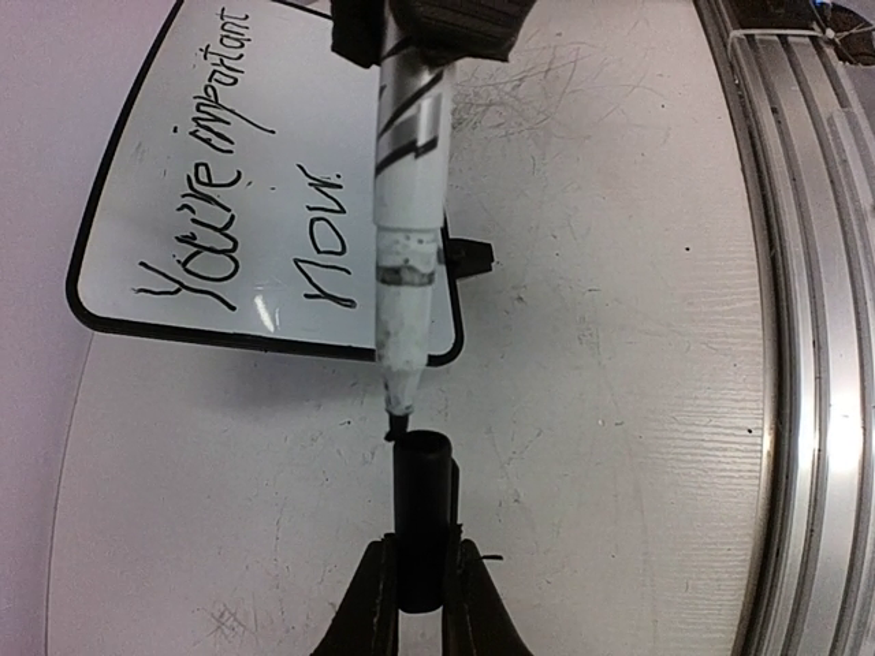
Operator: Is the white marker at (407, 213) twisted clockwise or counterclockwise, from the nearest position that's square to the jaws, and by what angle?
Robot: Clockwise by 4 degrees.
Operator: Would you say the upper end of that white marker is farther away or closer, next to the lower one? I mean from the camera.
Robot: Closer.
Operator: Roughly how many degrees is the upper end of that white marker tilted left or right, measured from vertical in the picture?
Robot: Right by 3 degrees.
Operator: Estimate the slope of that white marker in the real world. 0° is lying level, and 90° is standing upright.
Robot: 39 degrees.
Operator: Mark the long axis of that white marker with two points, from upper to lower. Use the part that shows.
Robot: (419, 8) and (399, 419)
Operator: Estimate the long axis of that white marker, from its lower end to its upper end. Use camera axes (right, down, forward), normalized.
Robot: x=0.07, y=-0.90, z=-0.43
